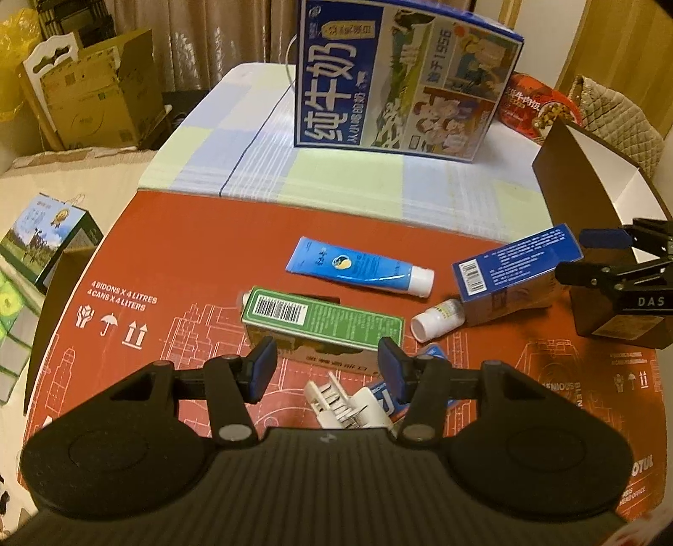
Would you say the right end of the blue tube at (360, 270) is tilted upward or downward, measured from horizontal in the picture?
Down
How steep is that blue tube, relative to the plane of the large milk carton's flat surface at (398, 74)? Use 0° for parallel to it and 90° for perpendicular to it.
21°
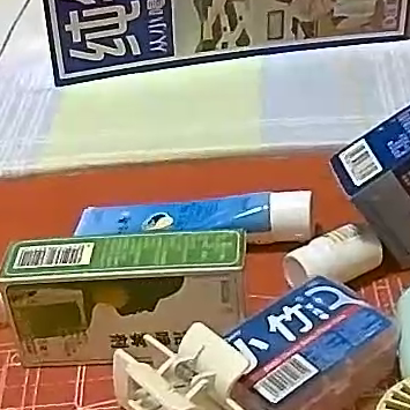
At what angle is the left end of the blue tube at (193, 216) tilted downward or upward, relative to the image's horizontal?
Down by 1°
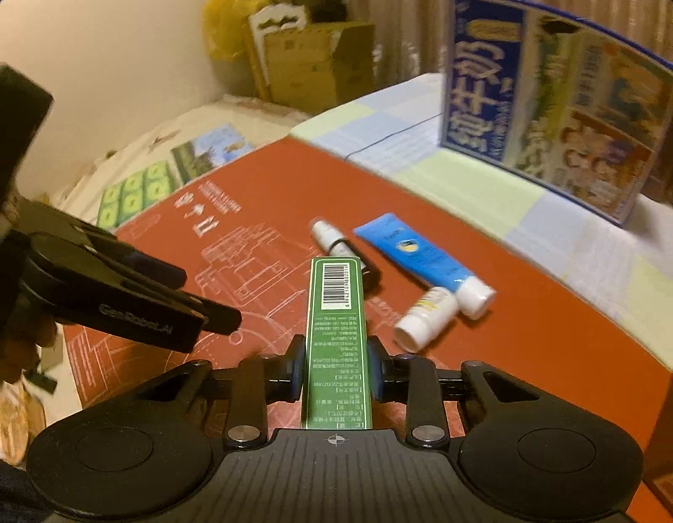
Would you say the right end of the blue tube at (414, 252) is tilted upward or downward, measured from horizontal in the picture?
Down
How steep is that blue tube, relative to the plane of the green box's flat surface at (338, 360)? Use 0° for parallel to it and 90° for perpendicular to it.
11°
